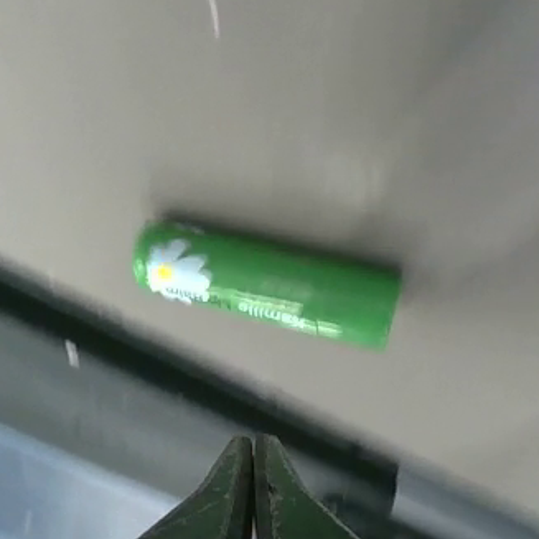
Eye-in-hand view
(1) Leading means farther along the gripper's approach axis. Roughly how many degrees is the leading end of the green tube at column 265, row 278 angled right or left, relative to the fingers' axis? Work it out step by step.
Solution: Ends: left column 135, row 241; right column 393, row 316
Axis, right to left (right, down, forward): (-0.95, -0.27, 0.15)
Fingers: (0.00, -0.67, 0.74)
Result: Left by 73°
